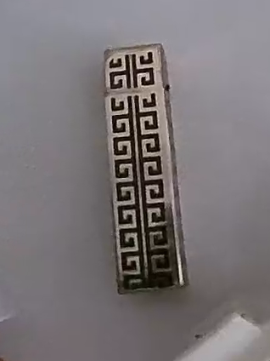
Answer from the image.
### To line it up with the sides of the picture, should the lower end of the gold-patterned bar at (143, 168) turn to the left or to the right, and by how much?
Turn it left by 5 deg.

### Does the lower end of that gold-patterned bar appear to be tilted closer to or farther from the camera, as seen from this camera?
Closer.

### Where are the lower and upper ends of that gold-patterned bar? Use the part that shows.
(154, 290) and (132, 45)

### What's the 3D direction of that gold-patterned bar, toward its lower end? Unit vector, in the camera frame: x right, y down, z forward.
[0.08, 0.99, -0.12]

